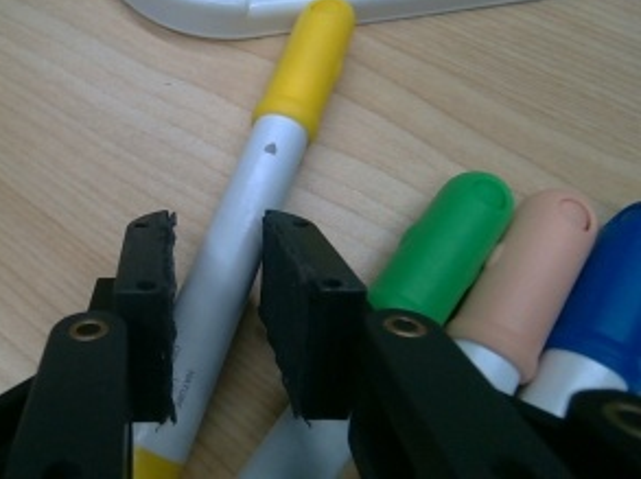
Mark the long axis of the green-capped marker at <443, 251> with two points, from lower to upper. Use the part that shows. <392, 319> and <498, 178>
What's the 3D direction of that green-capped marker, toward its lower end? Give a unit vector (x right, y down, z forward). x=-0.58, y=0.71, z=-0.40
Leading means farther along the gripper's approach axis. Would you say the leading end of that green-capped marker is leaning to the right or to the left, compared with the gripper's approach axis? right
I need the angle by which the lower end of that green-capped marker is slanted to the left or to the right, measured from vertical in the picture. left by 37°
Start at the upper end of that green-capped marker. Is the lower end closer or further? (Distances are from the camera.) closer
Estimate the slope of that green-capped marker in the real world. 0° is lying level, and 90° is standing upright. 2°
